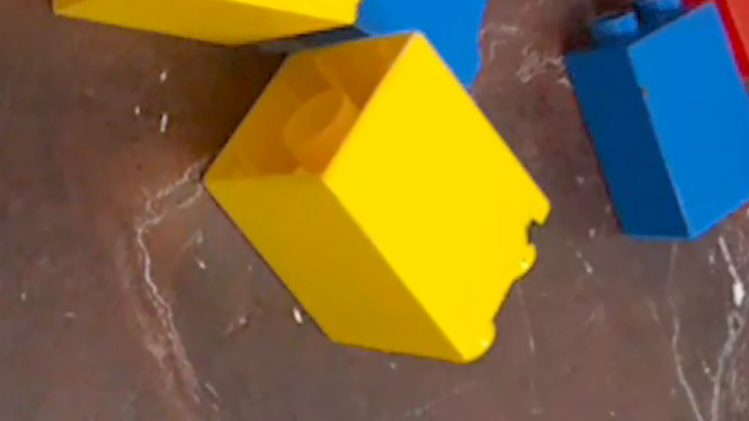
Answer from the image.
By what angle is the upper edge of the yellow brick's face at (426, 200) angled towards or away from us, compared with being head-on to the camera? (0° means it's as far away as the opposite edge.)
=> 2° away
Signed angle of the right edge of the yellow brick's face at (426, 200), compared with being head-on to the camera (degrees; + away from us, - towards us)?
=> 45
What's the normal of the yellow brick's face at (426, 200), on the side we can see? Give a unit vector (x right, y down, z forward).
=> x=0.68, y=-0.01, z=-0.74
